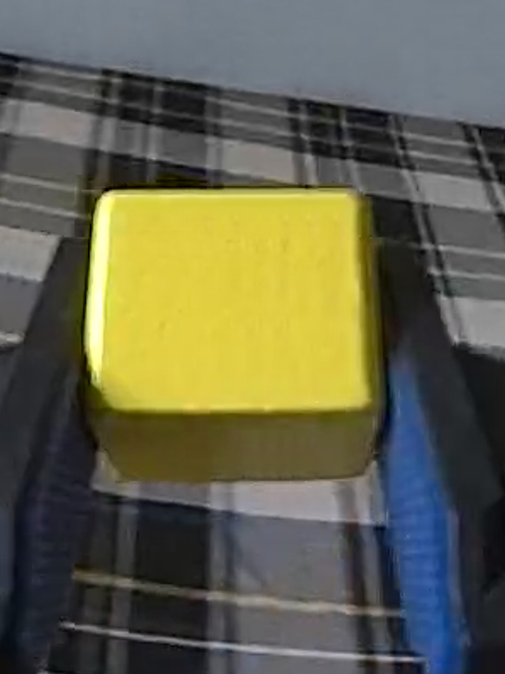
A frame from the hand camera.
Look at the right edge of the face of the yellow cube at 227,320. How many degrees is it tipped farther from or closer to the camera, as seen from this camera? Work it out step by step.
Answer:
Normal (right, down, forward): (-0.01, -0.33, -0.94)
Result: 2 degrees closer
